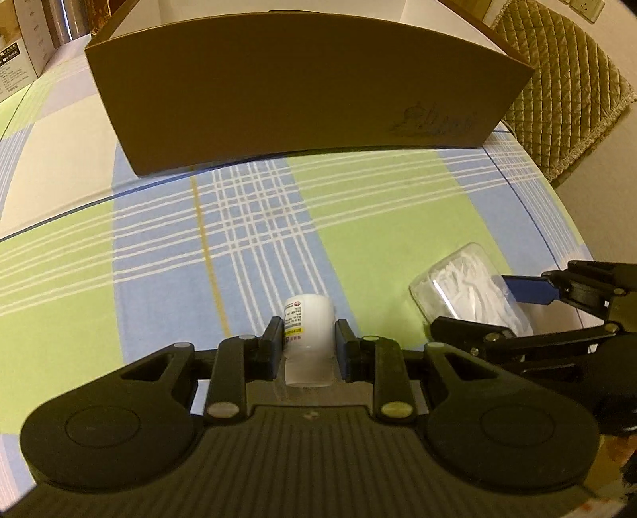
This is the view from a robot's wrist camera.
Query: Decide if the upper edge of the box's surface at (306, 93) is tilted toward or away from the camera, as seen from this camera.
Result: Toward
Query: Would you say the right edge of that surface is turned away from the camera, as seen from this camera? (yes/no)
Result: Yes
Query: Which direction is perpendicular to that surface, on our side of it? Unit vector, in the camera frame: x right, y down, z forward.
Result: (0.25, 0.90, -0.36)
